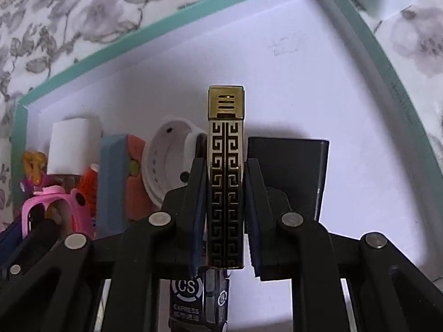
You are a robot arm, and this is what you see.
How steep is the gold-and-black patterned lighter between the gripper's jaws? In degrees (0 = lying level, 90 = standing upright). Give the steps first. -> Ends: upper (227,85); lower (224,269)
Axis, lower to upper (right, down, forward): [0.02, -1.00, 0.02]
Up: [-0.27, -0.15, -0.95]
Result: 7°
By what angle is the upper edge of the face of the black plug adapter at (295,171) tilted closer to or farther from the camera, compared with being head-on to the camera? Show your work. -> Normal (right, down, forward): [-0.26, -0.05, -0.97]
Result: farther from the camera by 2°
